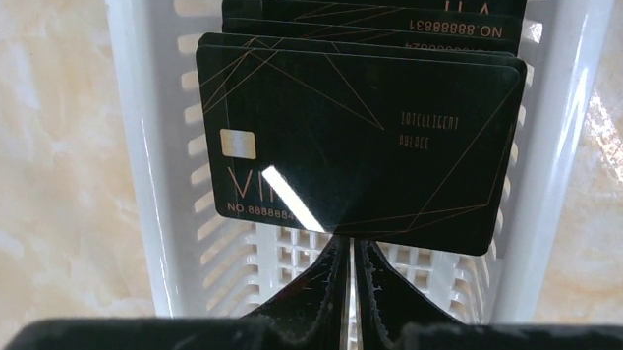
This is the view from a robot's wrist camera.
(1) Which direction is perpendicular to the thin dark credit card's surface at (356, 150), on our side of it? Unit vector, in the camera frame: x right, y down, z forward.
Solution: [-0.32, 0.40, -0.86]
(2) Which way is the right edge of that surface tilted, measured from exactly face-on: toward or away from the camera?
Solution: toward
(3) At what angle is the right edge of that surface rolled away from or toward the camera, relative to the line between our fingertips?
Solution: 13° toward
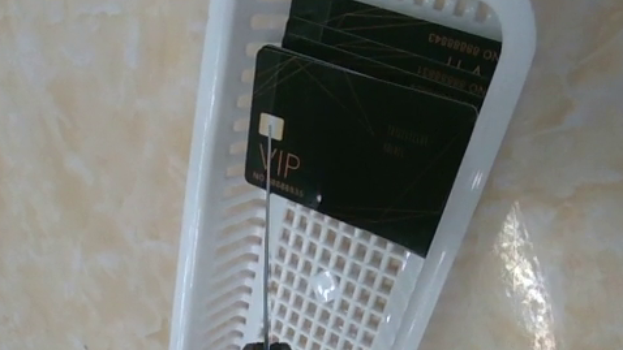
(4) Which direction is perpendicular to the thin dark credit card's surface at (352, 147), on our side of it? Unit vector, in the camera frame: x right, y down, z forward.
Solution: [-0.54, 0.24, -0.81]
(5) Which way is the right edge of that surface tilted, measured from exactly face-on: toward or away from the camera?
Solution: toward
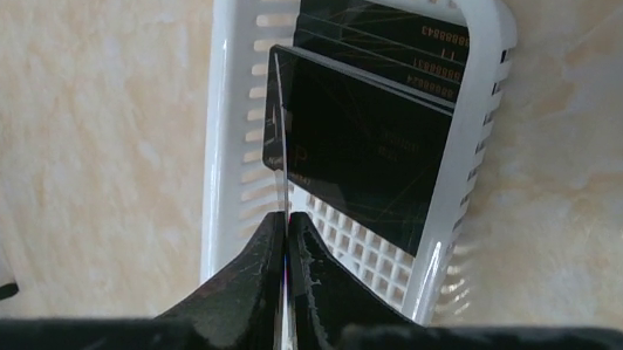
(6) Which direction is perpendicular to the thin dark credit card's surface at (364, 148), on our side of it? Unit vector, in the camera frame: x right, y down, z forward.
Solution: [-0.68, 0.29, -0.67]
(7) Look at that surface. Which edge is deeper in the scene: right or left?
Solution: left
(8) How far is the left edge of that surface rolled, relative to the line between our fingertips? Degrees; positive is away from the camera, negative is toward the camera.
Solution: 44
